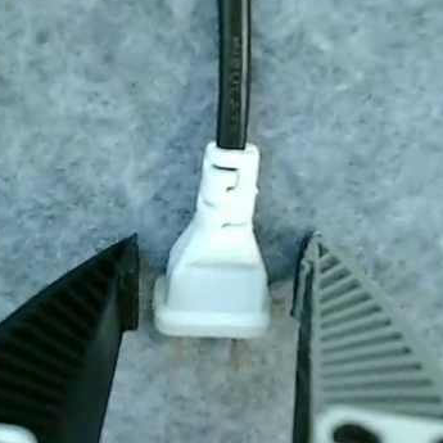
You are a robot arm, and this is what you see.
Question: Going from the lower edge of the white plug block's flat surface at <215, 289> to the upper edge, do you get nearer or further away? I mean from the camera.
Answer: Nearer

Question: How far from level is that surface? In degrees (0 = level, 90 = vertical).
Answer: 10 degrees

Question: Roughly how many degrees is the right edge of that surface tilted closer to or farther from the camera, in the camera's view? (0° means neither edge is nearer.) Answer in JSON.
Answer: {"direction": "farther", "degrees": 2}

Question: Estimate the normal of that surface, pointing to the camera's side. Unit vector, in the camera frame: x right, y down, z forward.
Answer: (0.04, 0.38, -0.92)

